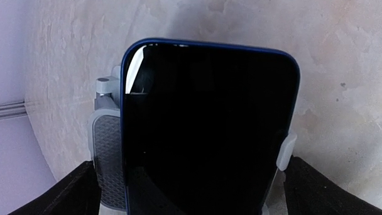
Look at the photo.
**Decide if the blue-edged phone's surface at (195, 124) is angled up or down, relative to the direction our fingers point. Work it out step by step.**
Normal (right, down, forward): [0.06, 0.37, -0.93]
Fingers: [-0.02, -0.60, 0.80]
Result: Up.

